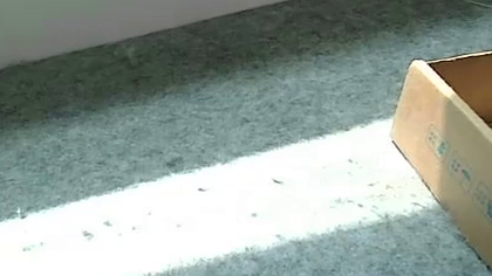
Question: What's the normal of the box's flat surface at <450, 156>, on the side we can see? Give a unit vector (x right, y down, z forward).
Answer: [-0.97, 0.13, -0.22]

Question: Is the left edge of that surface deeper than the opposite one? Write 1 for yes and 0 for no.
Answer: 1

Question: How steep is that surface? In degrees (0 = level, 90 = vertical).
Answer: 89°

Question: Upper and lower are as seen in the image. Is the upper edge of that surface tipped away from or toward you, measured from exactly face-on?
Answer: toward

